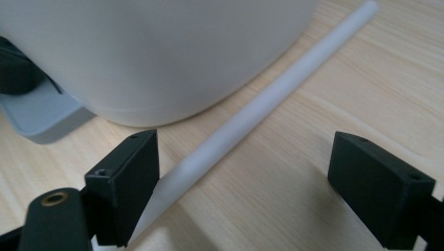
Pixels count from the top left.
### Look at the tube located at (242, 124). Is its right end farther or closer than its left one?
farther

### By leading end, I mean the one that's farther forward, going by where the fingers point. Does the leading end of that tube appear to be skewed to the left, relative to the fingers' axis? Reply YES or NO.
NO

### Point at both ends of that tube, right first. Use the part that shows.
(376, 2) and (121, 233)

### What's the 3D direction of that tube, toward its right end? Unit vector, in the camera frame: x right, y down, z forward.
x=0.71, y=-0.62, z=0.33

